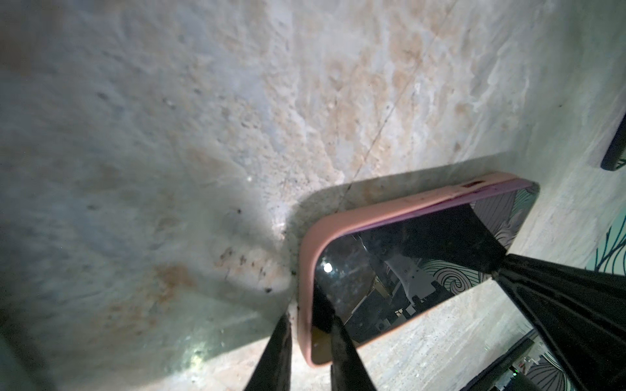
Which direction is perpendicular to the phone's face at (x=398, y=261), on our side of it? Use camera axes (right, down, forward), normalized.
x=0.41, y=0.36, z=-0.84
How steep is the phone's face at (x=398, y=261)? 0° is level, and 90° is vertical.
3°
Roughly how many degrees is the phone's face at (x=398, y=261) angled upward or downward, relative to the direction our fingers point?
up by 2°
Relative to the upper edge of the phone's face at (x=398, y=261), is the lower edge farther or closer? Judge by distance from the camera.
farther
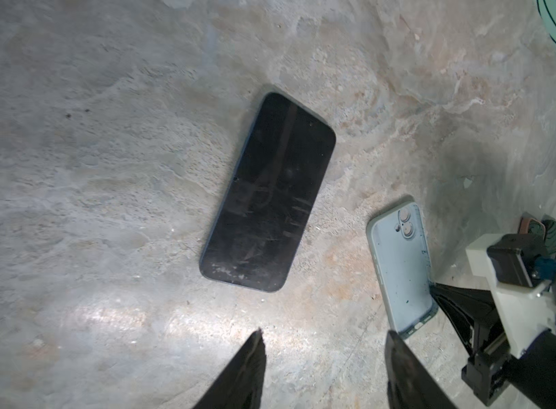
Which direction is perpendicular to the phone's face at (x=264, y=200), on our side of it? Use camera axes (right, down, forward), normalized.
x=0.28, y=0.09, z=-0.95
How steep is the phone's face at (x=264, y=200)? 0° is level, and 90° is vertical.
1°
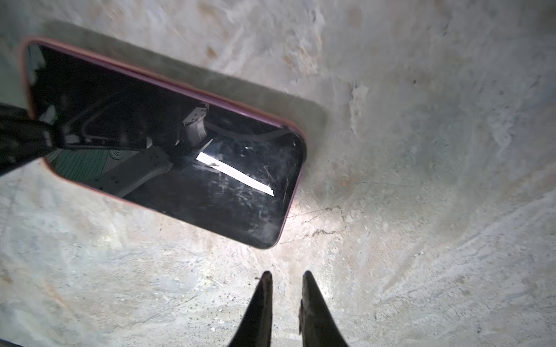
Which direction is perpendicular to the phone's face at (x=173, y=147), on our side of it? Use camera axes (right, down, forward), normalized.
x=-0.16, y=0.36, z=-0.92
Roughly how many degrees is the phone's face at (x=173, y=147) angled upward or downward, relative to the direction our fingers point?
up by 6°
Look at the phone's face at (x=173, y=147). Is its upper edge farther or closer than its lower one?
closer
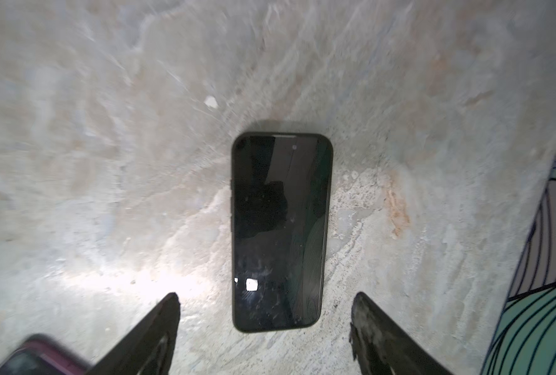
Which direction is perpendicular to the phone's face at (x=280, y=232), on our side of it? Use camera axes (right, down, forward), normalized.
x=0.15, y=0.20, z=-0.97
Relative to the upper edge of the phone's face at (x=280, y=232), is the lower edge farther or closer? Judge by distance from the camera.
farther
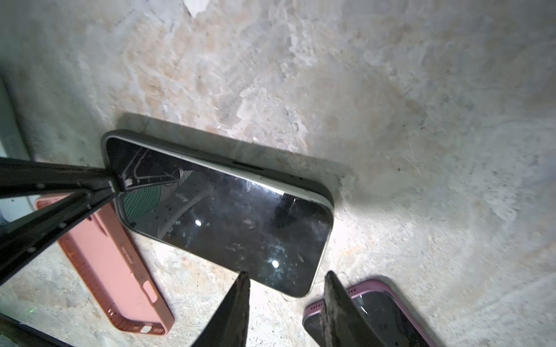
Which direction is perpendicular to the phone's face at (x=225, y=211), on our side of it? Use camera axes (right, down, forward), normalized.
x=-0.26, y=0.38, z=-0.89
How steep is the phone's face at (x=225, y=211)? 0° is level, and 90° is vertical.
2°
